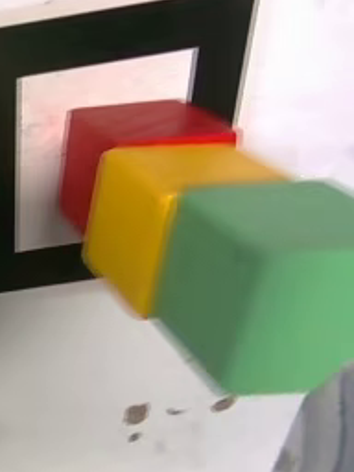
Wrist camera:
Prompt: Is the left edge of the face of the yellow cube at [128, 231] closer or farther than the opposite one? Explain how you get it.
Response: Normal (right, down, forward): x=-0.88, y=0.02, z=-0.47
Result: Farther

